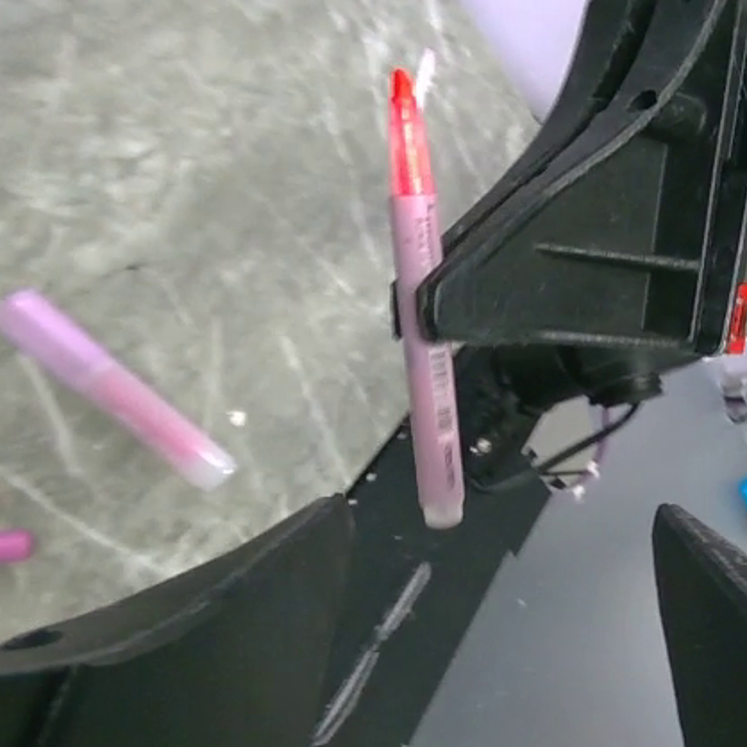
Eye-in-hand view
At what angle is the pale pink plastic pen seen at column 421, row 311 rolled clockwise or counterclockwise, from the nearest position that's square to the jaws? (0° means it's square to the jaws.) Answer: 4° CCW
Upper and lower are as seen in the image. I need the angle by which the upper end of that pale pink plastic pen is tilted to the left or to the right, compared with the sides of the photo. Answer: 6° left
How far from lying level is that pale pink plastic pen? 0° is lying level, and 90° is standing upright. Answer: 24°
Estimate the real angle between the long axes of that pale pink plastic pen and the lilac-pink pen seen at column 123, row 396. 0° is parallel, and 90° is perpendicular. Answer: 36°
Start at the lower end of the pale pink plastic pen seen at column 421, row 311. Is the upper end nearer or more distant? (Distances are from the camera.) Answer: Nearer
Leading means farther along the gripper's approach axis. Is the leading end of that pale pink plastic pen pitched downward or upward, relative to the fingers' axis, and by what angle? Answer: 59° up
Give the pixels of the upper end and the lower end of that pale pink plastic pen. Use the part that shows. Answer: column 396, row 70 and column 443, row 528
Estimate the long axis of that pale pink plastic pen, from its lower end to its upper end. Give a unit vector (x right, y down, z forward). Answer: x=-0.12, y=-0.96, z=-0.24
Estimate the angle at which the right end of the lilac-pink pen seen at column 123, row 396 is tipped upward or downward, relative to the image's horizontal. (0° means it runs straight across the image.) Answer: 39° down
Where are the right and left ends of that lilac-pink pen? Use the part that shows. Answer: column 225, row 480 and column 5, row 299
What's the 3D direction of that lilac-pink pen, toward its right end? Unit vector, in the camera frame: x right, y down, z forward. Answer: x=0.67, y=0.70, z=0.24
